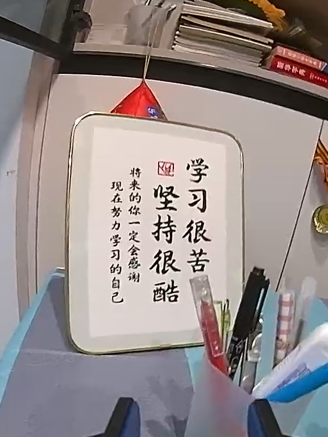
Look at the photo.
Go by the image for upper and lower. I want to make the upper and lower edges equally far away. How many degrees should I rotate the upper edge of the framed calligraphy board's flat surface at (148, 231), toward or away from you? turn it toward me by 7°
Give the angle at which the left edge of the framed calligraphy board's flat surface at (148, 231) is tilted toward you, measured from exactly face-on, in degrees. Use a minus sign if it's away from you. 18
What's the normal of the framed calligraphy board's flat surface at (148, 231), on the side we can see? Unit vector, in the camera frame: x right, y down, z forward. (0.35, -0.15, -0.92)
